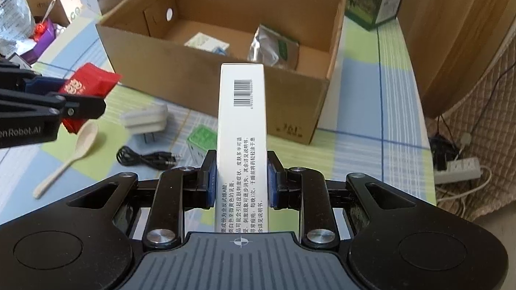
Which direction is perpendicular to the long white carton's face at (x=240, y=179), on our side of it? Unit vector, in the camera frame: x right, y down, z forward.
(0.06, -0.37, -0.93)
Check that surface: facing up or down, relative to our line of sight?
up
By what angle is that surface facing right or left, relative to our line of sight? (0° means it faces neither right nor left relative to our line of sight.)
0 degrees
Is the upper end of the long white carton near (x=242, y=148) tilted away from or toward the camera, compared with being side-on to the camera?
away
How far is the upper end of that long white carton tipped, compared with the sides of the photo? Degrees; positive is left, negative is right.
1
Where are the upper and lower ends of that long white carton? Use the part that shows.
(x=240, y=63) and (x=243, y=233)
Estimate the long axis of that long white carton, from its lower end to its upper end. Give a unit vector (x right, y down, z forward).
(-0.04, -0.94, 0.34)
